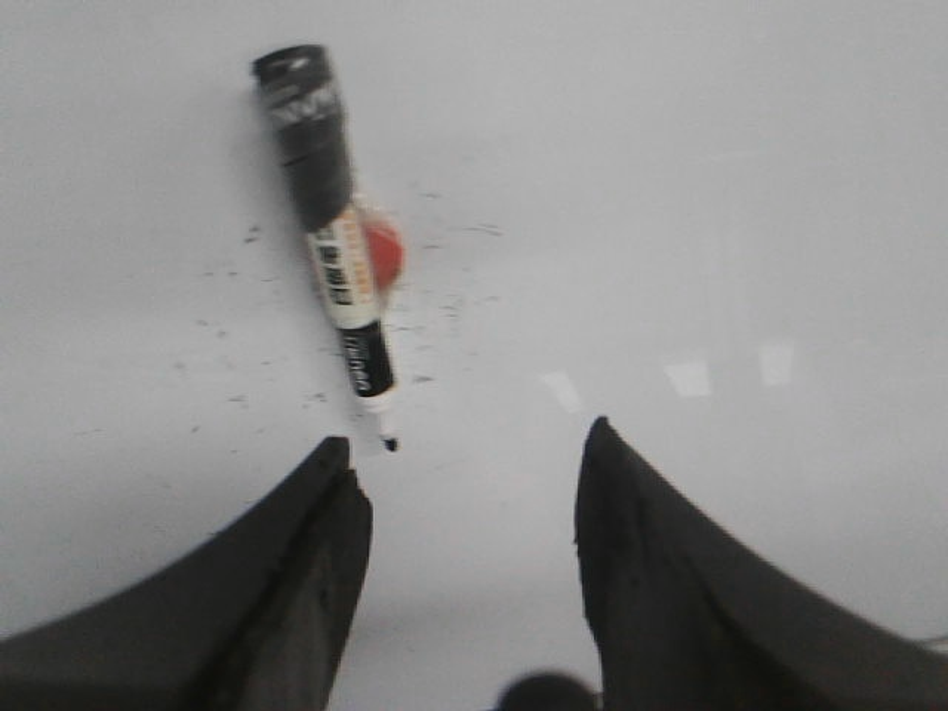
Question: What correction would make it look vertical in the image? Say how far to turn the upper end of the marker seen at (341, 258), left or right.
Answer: Turn it 14 degrees right.

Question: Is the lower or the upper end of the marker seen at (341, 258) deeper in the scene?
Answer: Lower.

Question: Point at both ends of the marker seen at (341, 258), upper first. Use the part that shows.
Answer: (289, 47) and (388, 452)

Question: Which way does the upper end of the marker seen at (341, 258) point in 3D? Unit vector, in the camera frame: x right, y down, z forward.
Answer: x=-0.11, y=-0.80, z=-0.58

